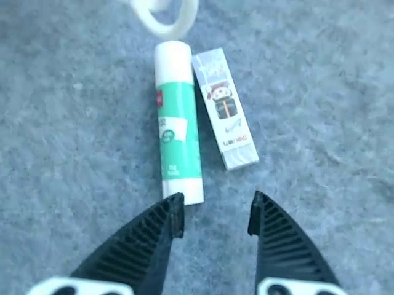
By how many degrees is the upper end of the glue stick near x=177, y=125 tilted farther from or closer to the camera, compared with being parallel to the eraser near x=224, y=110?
Closer to the camera by 6 degrees.
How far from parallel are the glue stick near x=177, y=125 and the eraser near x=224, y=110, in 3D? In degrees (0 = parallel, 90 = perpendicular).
13 degrees.
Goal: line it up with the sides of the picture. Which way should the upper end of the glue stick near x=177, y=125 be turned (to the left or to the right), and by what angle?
Turn it to the right by 4 degrees.
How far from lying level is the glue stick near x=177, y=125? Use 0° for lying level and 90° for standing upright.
3 degrees.
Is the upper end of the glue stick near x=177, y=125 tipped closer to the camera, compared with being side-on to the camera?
No.
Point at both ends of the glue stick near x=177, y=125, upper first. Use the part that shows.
x=171, y=41 and x=183, y=205
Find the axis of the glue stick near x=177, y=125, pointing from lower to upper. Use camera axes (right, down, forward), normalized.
(-0.08, -0.99, 0.10)
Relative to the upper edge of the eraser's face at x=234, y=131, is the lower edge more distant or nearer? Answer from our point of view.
Nearer.
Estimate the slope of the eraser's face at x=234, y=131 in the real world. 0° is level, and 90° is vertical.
4 degrees.
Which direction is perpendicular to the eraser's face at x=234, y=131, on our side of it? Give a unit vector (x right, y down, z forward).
(-0.08, -0.12, -0.99)
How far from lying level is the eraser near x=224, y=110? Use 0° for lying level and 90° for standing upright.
0 degrees.
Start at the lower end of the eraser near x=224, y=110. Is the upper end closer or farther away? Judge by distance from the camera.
Farther away.
